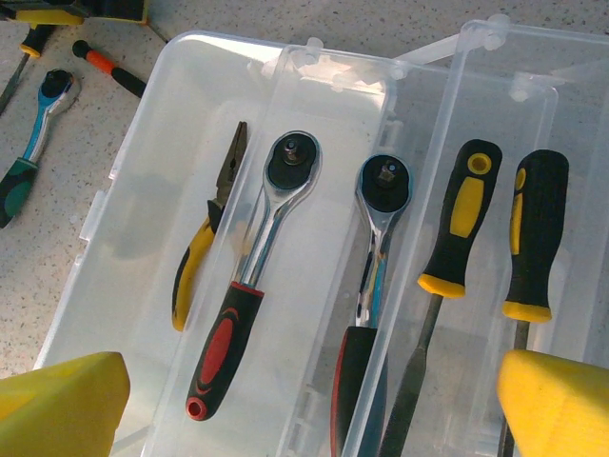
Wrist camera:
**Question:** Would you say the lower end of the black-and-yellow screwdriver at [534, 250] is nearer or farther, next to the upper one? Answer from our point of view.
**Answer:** Nearer.

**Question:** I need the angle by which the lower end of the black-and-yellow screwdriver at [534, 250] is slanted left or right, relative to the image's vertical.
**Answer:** 7 degrees left.

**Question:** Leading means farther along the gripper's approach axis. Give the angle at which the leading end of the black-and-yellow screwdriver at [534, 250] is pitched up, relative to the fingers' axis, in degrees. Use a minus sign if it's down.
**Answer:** 56

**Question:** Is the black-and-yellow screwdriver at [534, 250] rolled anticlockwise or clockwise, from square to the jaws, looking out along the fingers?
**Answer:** Clockwise.

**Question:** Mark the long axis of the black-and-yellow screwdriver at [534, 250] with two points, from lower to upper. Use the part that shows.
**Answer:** [521, 350] and [546, 149]

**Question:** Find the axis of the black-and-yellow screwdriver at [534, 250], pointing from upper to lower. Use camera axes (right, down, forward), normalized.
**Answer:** [-0.20, 0.97, -0.13]

